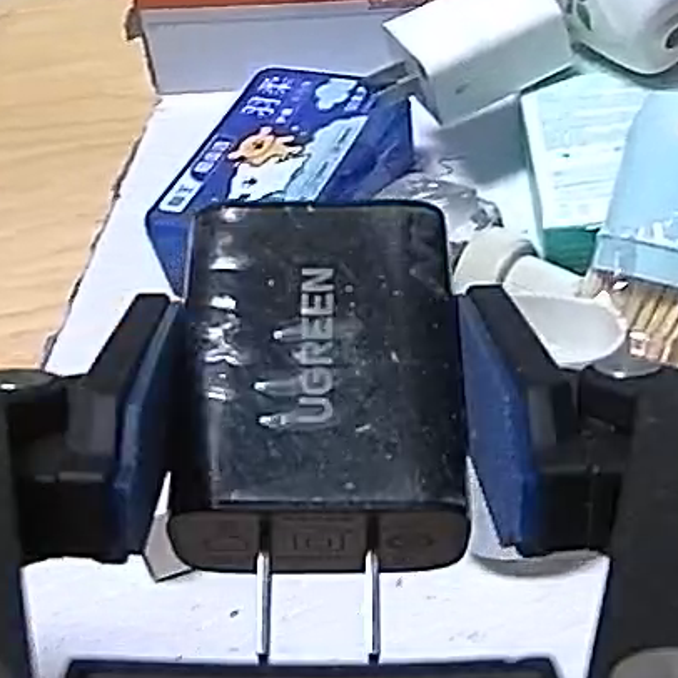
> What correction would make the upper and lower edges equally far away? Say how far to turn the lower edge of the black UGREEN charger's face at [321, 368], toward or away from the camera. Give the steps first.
Normal (right, down, forward): [0.02, -0.56, -0.83]
Result: turn it 33° away from the camera
